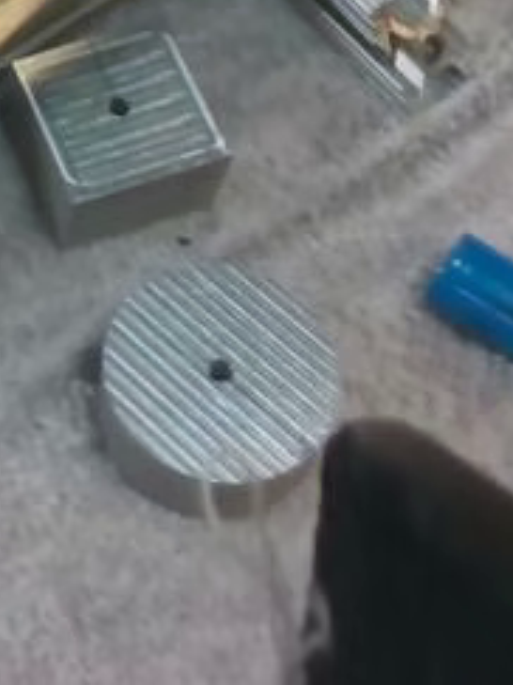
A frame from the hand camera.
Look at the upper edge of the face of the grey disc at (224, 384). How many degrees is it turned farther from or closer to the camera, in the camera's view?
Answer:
farther by 18 degrees
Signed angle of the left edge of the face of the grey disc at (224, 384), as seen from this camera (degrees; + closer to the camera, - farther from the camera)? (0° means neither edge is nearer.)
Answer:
8
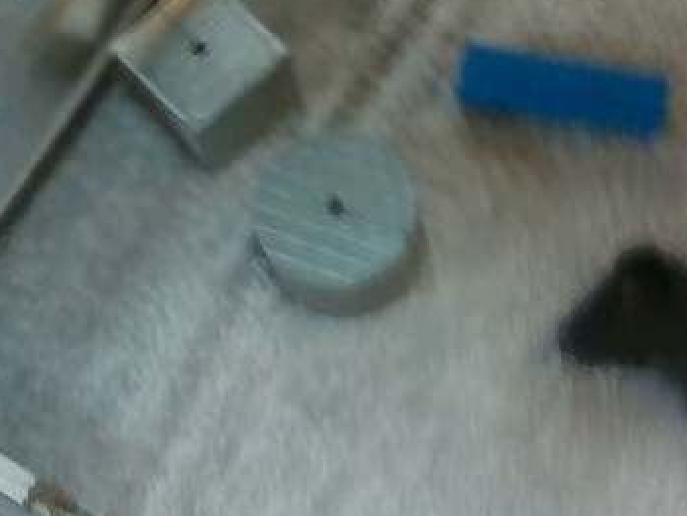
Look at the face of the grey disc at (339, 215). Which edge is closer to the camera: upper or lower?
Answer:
lower
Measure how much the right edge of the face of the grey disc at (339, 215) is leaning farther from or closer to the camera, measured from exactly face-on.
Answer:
closer by 9 degrees
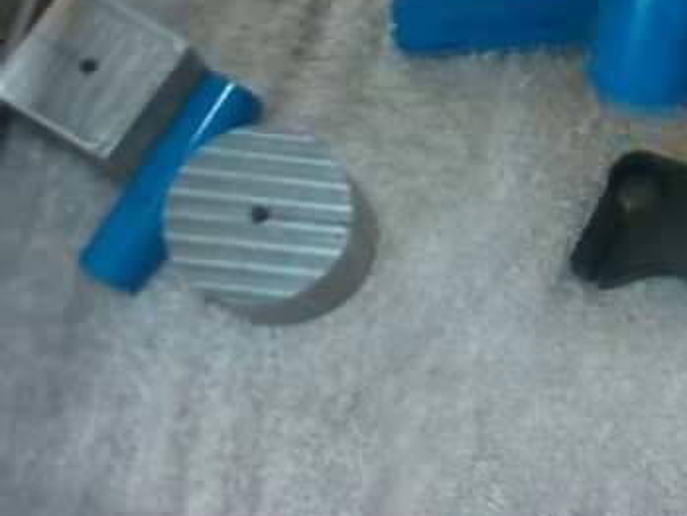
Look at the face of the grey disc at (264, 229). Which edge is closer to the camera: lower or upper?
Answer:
lower
